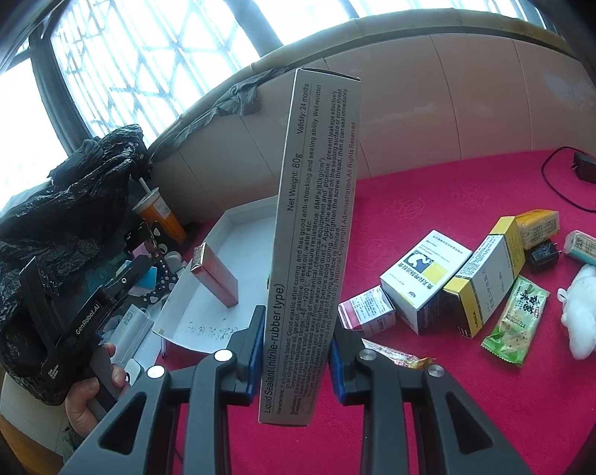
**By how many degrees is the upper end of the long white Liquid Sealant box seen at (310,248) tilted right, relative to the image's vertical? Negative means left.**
7

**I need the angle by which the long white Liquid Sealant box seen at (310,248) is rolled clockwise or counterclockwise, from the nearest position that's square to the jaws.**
Clockwise by 6 deg.

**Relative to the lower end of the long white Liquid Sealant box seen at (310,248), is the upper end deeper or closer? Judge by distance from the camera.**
Closer.

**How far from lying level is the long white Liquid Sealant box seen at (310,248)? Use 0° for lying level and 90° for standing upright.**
46 deg.

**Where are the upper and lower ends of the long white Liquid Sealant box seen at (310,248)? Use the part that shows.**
(328,70) and (286,426)

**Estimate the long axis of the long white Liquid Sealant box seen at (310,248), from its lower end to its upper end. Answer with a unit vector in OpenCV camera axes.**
[0.11, -0.99, -0.09]

